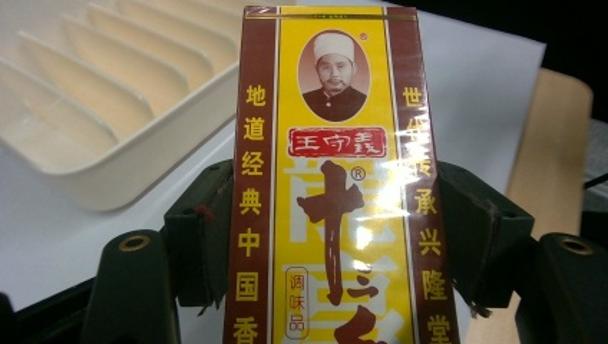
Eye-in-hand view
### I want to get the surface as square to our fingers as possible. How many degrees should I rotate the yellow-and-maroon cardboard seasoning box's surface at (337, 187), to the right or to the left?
turn it to the left by 2°

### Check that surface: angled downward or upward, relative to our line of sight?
upward

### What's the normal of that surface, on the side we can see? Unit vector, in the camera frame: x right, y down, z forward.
x=0.02, y=-0.30, z=-0.95

